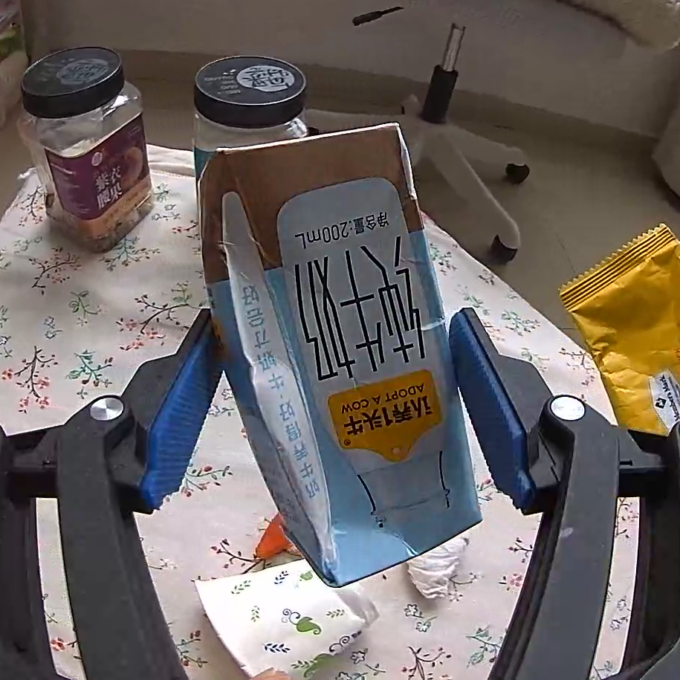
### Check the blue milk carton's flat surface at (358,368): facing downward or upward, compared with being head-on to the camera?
downward

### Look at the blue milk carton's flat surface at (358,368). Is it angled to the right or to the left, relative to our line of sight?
to the right

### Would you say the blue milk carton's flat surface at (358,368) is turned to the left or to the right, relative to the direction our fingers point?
to the right

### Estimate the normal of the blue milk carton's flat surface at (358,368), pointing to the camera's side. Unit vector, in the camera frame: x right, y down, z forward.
(0.22, 0.13, -0.97)

